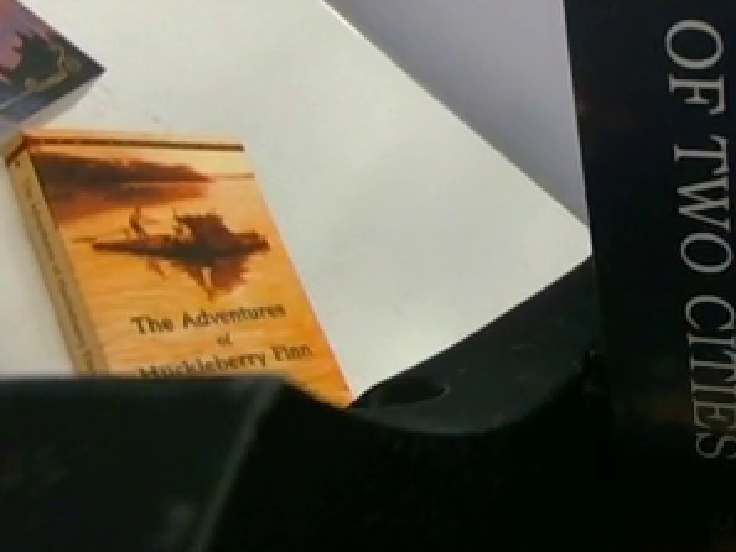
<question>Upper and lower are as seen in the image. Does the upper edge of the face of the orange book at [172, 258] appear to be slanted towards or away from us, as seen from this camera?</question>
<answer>Away</answer>
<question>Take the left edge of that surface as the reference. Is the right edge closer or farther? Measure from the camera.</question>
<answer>Farther</answer>
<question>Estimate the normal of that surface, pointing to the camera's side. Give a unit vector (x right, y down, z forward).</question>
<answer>[0.56, -0.53, -0.64]</answer>
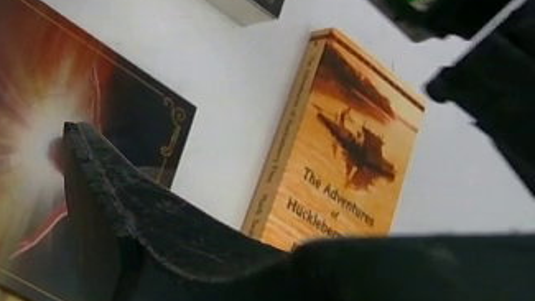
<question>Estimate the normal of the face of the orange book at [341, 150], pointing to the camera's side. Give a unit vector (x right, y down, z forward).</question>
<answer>[0.72, -0.02, -0.70]</answer>
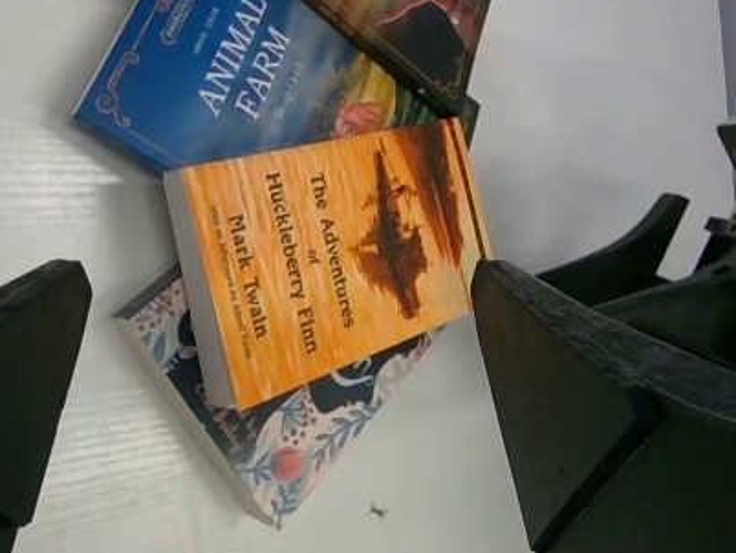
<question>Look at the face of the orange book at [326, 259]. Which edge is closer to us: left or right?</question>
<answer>Left</answer>
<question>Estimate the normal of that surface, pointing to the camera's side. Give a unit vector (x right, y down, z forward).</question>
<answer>[0.65, -0.02, -0.76]</answer>
